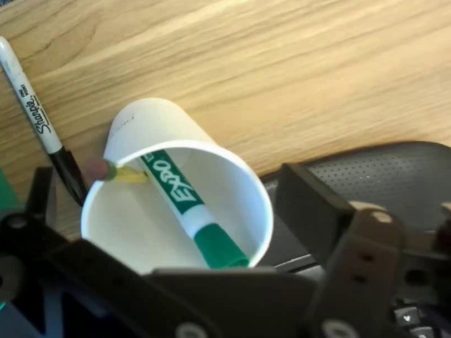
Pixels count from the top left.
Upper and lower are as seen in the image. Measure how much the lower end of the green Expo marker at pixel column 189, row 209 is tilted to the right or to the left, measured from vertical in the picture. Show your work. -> Ends: lower column 235, row 274; upper column 148, row 151
Result: to the right by 35°
